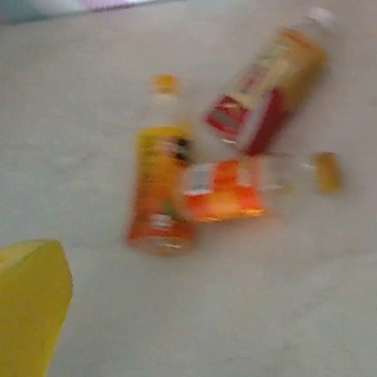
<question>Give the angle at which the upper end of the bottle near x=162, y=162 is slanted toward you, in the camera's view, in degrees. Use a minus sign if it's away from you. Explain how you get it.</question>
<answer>Ends: upper x=171, y=75; lower x=153, y=254
Axis, lower to upper (right, down, forward): [0.03, -0.89, 0.46]
Result: -31</answer>
